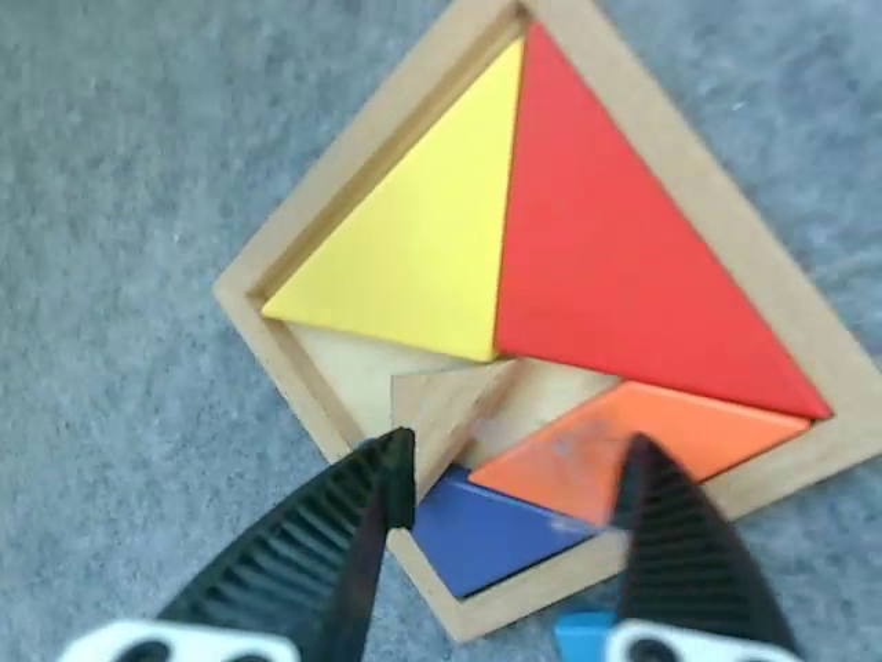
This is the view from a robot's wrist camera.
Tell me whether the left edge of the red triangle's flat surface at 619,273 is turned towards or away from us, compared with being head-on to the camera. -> Away
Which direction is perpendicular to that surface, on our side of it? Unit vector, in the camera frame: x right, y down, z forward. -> x=-0.45, y=0.21, z=-0.87
